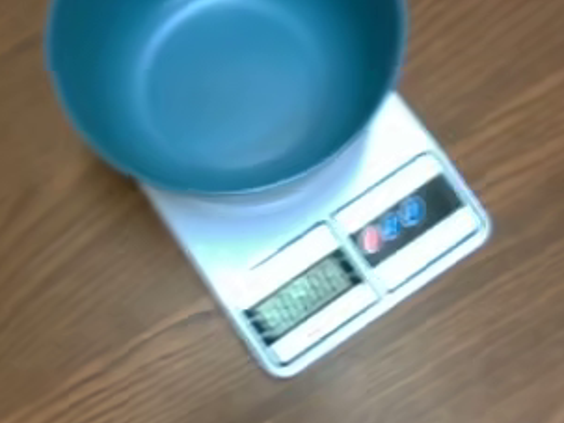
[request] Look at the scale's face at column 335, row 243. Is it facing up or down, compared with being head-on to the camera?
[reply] up
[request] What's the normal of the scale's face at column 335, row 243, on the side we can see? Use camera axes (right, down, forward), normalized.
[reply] (0.05, -0.20, -0.98)
